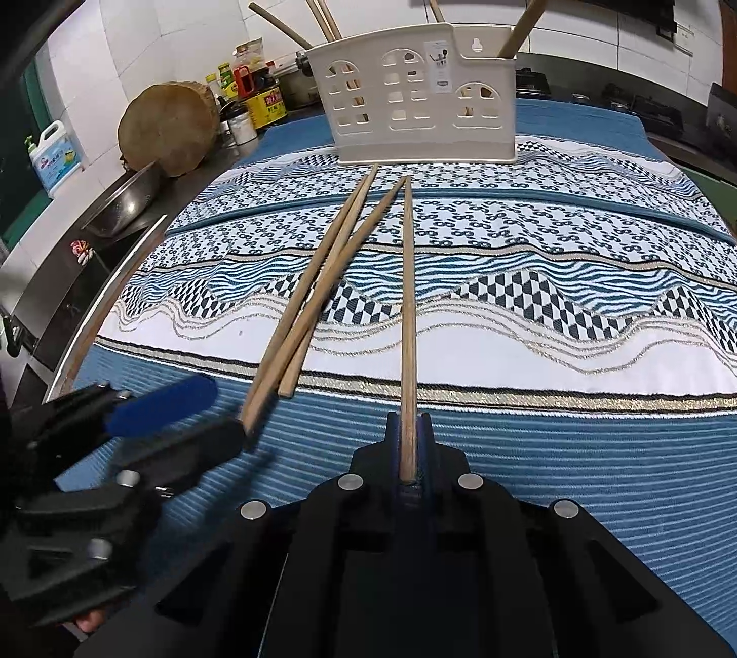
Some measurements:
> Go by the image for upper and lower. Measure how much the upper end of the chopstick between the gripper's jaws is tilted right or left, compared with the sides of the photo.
0 degrees
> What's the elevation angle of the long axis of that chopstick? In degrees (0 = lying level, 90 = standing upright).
2 degrees
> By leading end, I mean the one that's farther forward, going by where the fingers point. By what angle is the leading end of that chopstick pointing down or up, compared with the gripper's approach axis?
40 degrees up
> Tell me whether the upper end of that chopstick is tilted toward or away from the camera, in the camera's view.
away
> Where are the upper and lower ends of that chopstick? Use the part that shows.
x=407, y=176 and x=409, y=484
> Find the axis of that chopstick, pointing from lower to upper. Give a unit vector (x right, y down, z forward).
x=0.07, y=-0.79, z=0.61
